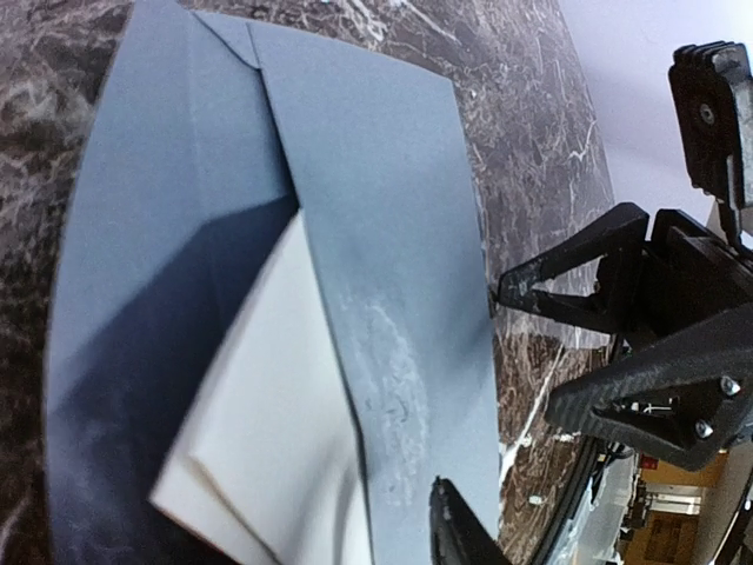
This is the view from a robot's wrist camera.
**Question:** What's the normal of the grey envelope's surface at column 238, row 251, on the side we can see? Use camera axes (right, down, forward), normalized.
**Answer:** x=0.73, y=-0.04, z=-0.69

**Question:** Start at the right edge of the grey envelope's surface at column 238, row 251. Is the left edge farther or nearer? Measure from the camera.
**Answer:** nearer

